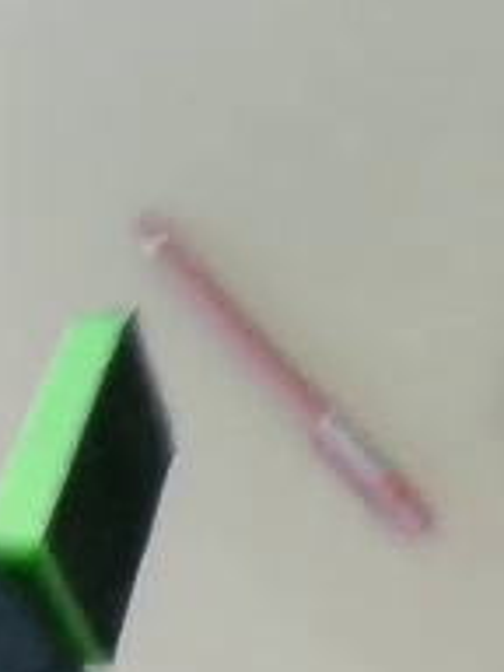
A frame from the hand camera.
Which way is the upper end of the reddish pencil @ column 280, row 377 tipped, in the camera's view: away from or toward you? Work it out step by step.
Ends: upper column 141, row 215; lower column 424, row 533
Axis, lower to upper (right, down, forward): (-0.61, -0.71, 0.35)
Result: away
